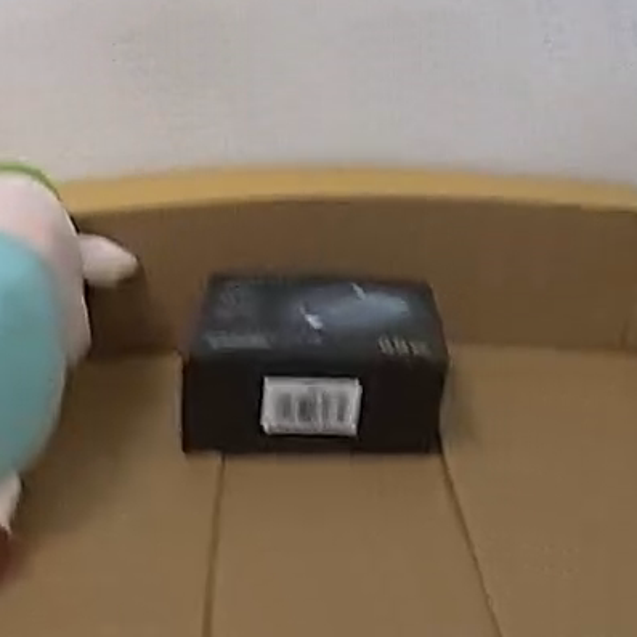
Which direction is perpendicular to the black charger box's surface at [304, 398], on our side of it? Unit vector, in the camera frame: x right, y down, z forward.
x=0.00, y=0.28, z=-0.96
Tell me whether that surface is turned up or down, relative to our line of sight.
down
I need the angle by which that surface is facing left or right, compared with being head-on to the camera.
0°
